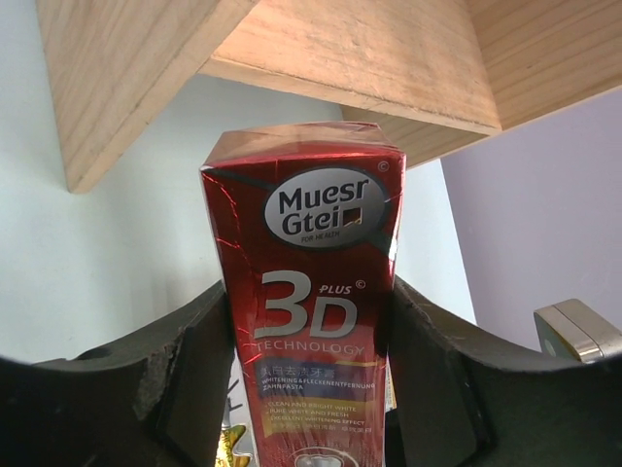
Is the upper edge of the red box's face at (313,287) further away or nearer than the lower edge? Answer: Nearer.
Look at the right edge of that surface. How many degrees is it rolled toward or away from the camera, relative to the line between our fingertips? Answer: Toward the camera by 1°.
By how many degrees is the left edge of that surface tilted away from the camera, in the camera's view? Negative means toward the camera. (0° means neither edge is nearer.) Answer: 1
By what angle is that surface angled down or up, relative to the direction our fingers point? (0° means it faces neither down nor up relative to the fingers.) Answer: Up by 25°.
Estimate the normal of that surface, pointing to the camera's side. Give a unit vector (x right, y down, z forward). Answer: x=-0.03, y=0.43, z=-0.90
